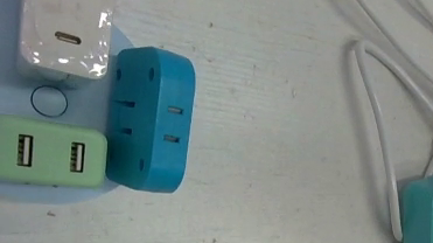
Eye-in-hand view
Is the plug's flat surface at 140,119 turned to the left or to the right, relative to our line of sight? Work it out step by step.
Normal (right, down, forward): (-0.84, -0.17, -0.51)
Result: left
